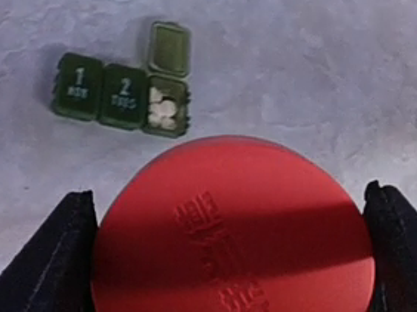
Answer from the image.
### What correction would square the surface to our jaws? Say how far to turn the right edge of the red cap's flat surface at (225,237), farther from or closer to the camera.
0 degrees

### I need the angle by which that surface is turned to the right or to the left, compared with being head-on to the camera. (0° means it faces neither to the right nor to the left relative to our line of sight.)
1 degree left

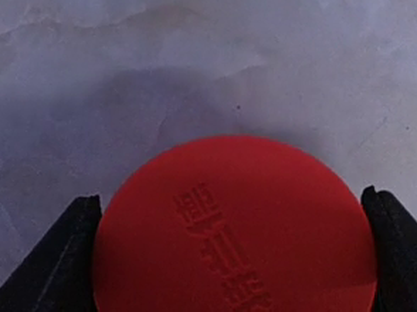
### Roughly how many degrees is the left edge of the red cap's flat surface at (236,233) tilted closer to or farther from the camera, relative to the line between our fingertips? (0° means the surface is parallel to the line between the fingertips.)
1 degree farther

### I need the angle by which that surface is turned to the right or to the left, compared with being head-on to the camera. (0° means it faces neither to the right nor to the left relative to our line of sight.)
1 degree left

